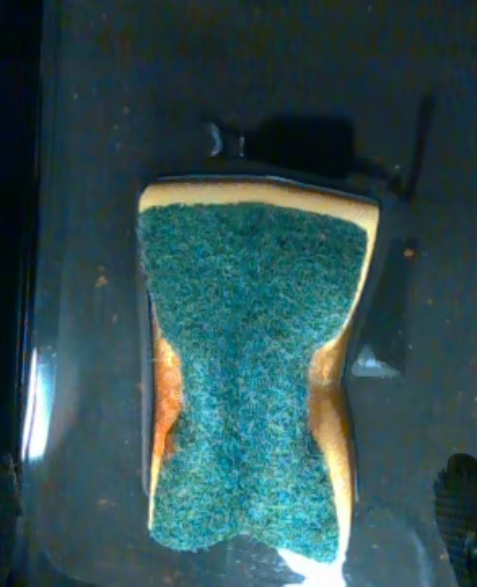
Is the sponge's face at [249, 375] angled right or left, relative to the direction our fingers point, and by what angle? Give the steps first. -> Normal (right, down, forward): [-0.04, 0.22, -0.97]
Fingers: [-0.02, -0.44, 0.90]
Result: Left by 3°
